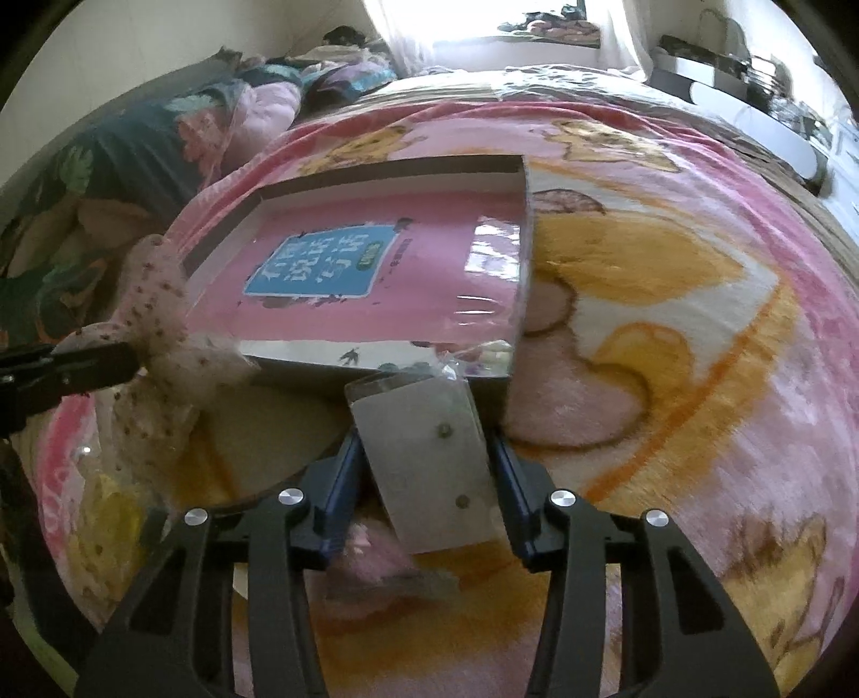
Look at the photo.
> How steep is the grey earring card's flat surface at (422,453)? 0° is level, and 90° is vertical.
33°
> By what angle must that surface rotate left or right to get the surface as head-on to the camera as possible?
turn it 3° right
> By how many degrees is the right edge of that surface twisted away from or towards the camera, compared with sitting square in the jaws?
3° towards
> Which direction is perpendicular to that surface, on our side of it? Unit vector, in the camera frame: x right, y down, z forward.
x=-0.03, y=-0.09, z=-1.00
